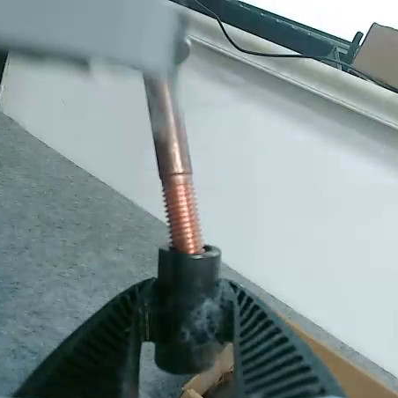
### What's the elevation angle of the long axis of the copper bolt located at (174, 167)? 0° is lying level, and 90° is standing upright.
50 degrees.

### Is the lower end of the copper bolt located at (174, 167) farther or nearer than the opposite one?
Nearer.

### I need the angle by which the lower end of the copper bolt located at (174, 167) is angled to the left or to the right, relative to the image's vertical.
To the right by 9 degrees.

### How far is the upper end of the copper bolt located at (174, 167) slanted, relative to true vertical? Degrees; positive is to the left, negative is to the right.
34

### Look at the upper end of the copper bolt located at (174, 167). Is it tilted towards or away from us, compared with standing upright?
Away from us.

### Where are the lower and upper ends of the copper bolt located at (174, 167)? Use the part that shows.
(189, 254) and (159, 75)

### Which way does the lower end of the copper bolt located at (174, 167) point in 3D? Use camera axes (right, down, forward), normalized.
[0.16, 0.98, -0.09]

